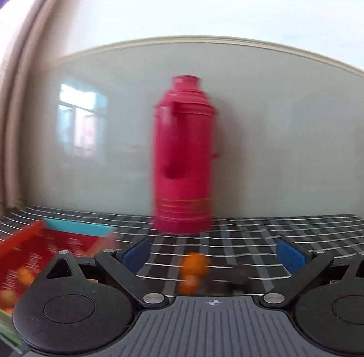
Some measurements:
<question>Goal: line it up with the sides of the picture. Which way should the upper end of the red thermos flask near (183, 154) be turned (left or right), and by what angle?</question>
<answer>0 degrees</answer>
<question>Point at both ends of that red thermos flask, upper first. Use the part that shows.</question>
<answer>(185, 75) and (185, 234)</answer>
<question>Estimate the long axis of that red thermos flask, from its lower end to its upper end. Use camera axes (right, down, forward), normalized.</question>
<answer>(-0.01, -0.99, -0.16)</answer>
